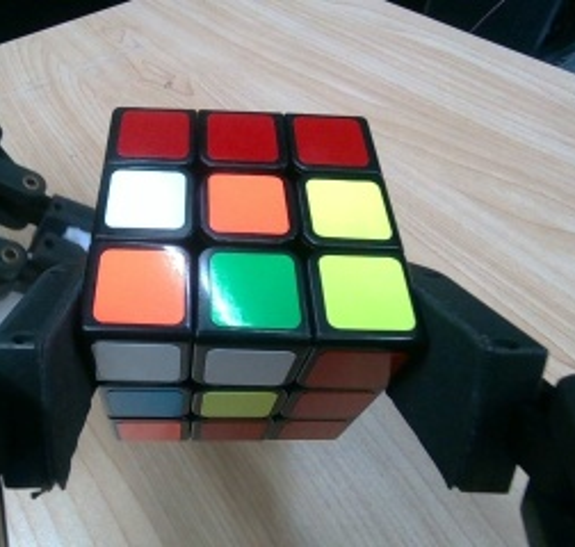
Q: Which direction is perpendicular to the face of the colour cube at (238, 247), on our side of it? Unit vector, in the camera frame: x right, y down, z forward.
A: [0.22, -0.51, -0.83]
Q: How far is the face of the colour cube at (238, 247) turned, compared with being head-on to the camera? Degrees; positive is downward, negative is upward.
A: -34
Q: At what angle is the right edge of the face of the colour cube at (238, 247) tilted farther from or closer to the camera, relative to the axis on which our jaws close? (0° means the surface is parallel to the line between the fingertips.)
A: Farther from the camera by 2°
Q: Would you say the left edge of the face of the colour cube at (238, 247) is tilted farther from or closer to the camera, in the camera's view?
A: Closer to the camera
